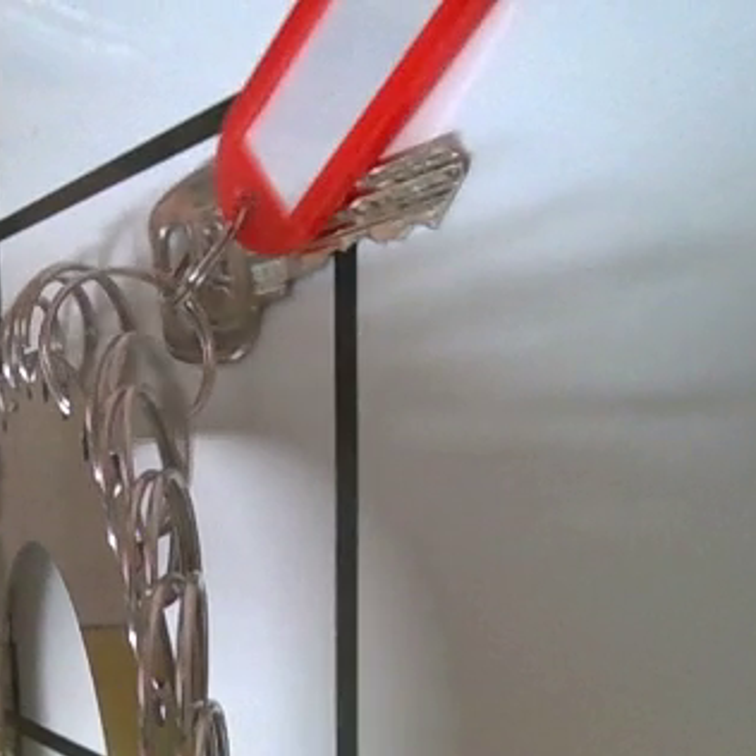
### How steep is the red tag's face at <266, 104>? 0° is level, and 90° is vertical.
1°.

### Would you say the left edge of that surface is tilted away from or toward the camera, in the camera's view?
Away.

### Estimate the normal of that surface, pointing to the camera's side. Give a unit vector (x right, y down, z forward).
(-0.68, -0.05, -0.73)

